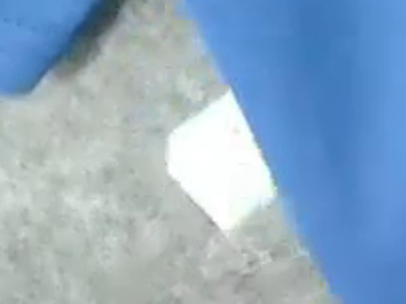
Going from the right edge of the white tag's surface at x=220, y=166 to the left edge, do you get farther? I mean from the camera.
yes
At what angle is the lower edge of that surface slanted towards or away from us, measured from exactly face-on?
28° away from us
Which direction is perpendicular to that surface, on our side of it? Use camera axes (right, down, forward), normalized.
(-0.41, 0.42, -0.81)
